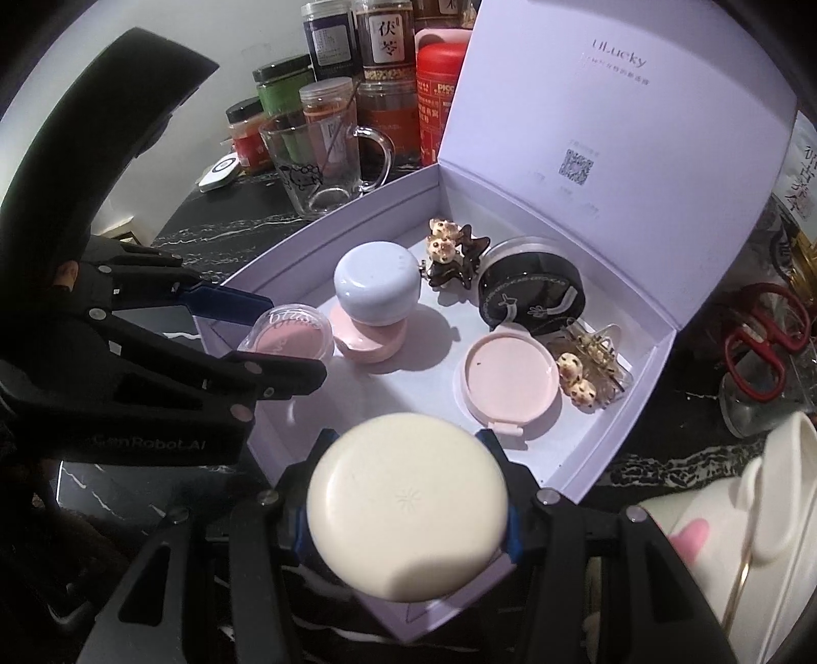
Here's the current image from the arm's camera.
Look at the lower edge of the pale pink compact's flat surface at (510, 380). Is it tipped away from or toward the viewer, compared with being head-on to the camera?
toward the viewer

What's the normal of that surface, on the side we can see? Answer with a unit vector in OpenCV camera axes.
[-0.17, -0.51, -0.85]

